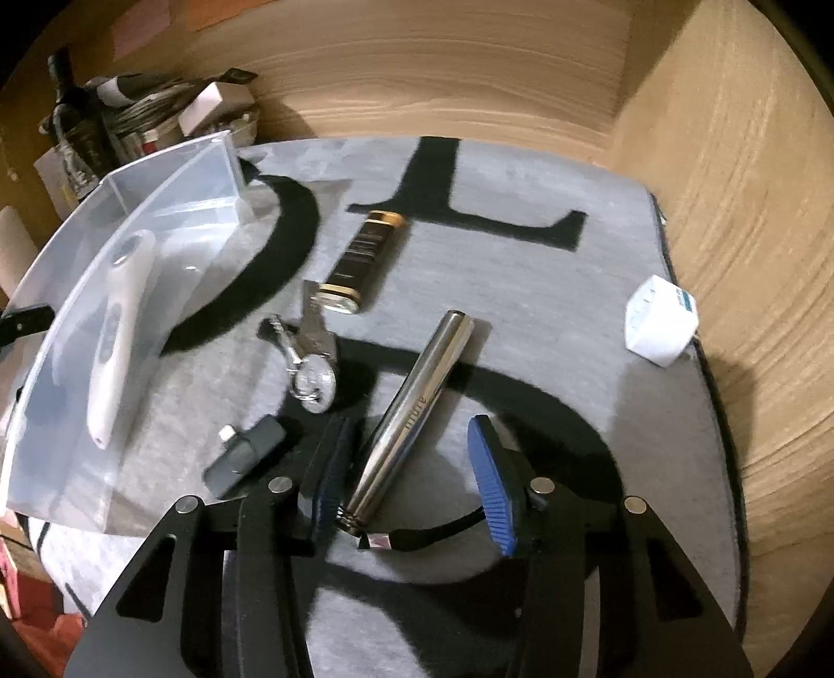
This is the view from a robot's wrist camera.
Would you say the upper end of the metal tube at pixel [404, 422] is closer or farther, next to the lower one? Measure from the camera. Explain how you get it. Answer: Ends: upper [461, 312]; lower [344, 530]
Axis, lower to upper (right, down, forward): [0.44, -0.77, 0.46]
Result: Farther.
